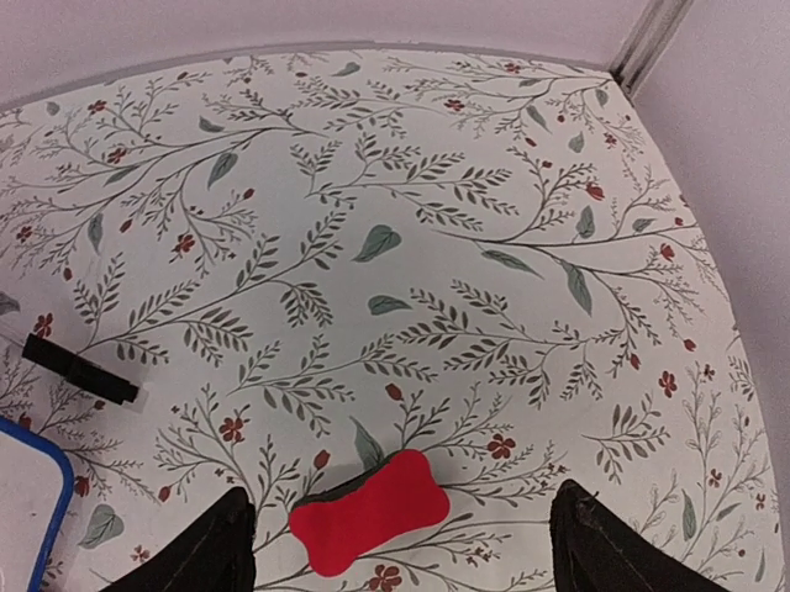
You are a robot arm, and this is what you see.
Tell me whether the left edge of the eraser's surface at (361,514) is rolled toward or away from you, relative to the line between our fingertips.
Toward.
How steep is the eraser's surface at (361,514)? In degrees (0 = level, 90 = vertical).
2°.
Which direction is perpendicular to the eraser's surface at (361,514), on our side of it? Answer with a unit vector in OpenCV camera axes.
[0.13, -0.37, -0.92]
